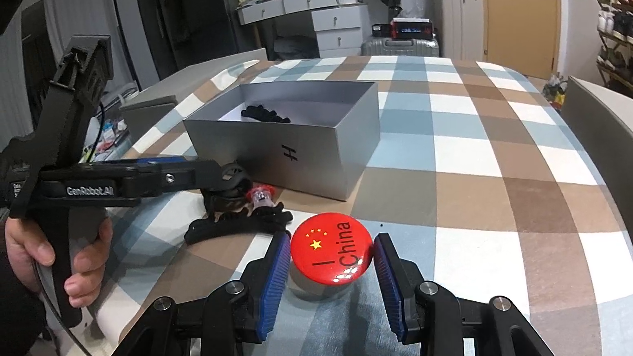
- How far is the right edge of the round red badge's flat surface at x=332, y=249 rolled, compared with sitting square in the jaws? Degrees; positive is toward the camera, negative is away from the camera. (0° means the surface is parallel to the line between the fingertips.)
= -2
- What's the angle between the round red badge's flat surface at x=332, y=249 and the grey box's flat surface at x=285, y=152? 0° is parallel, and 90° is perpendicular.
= 85°
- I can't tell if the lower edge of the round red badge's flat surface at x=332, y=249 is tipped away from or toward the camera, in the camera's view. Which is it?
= toward
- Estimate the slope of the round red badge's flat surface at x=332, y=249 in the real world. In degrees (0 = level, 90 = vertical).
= 13°
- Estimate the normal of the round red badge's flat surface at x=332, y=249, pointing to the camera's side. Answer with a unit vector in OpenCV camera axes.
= (-0.02, -0.68, -0.74)
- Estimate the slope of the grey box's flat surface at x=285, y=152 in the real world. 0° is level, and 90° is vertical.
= 89°
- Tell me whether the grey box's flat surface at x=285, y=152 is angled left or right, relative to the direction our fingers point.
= left
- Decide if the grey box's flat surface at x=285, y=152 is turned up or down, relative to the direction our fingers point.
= down
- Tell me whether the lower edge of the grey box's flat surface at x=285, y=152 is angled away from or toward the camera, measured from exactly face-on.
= away
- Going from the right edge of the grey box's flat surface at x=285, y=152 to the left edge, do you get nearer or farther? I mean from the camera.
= farther
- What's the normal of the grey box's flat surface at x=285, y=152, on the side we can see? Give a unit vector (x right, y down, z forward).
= (-0.46, 0.60, -0.66)
